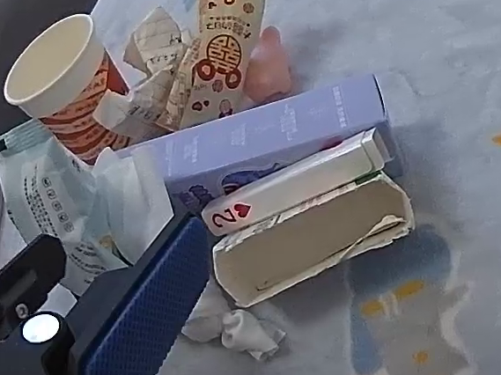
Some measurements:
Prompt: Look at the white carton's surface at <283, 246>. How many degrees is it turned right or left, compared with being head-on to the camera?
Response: 4° right.

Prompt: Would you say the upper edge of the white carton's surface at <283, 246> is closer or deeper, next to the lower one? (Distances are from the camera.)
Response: Closer.

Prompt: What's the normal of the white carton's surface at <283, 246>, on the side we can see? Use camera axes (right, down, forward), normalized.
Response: x=0.01, y=0.26, z=-0.96

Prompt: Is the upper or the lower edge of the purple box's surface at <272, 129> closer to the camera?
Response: Lower.

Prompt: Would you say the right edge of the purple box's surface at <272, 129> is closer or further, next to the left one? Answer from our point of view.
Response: Closer.

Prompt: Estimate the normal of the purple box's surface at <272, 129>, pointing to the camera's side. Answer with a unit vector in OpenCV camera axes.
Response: x=-0.40, y=-0.50, z=-0.77

